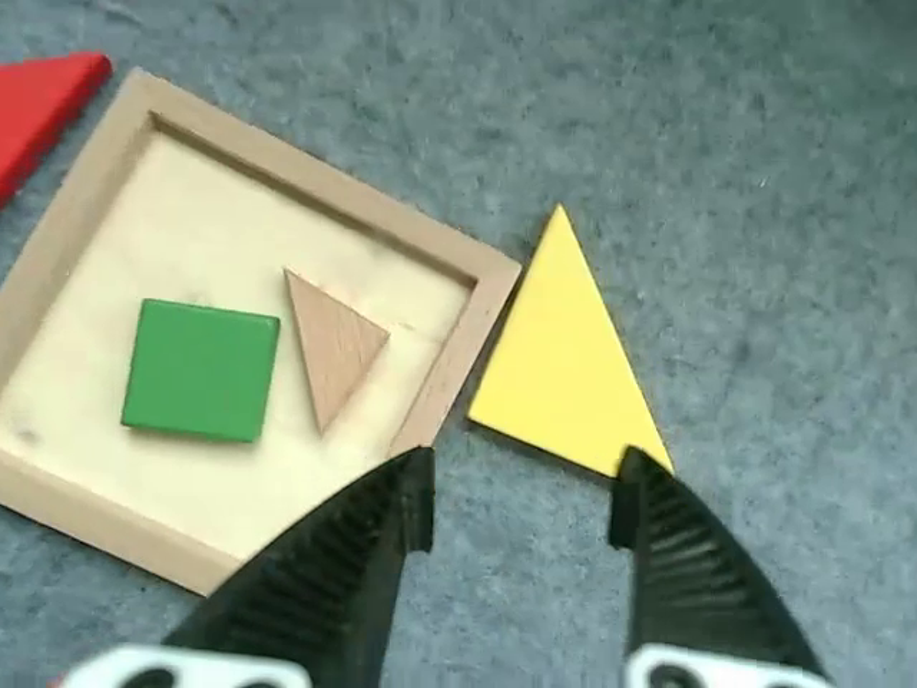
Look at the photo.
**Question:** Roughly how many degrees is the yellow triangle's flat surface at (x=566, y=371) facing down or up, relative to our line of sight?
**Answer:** up by 1 deg

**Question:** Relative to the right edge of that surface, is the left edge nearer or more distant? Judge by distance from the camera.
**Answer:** nearer

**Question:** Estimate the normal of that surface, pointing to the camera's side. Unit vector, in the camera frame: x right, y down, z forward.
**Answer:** x=0.07, y=-0.05, z=-1.00

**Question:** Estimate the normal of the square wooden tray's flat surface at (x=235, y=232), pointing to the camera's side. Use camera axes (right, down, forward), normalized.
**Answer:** x=0.07, y=-0.05, z=-1.00

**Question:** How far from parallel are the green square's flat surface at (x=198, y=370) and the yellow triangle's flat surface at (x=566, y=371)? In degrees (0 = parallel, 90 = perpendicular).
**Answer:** 2 deg

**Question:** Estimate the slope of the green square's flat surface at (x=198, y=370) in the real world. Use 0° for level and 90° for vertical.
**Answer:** 2 deg

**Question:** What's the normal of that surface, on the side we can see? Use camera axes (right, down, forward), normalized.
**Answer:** x=0.11, y=-0.03, z=-0.99

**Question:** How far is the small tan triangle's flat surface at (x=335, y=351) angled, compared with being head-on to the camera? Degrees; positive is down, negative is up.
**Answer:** -1

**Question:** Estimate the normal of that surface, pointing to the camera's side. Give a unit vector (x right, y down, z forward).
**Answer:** x=0.11, y=-0.03, z=-0.99

